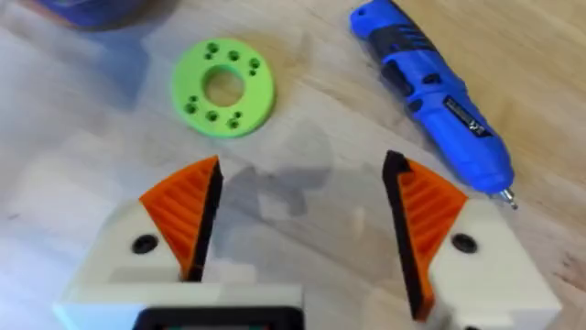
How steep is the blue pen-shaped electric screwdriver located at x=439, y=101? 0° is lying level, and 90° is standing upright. 3 degrees
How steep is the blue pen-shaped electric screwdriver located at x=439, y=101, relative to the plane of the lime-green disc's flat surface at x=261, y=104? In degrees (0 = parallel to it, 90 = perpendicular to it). 4 degrees
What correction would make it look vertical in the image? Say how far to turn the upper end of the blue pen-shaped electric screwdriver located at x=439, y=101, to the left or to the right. turn it to the right by 36 degrees
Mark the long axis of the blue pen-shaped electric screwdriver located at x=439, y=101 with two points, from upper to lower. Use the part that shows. x=365, y=1 and x=516, y=208
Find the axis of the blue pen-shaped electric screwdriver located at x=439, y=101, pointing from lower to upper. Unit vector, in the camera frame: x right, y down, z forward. x=-0.54, y=-0.83, z=0.11
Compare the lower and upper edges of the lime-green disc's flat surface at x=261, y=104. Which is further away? the upper edge
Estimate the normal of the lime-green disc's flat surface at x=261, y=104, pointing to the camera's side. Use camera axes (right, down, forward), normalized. x=0.05, y=-0.09, z=-0.99
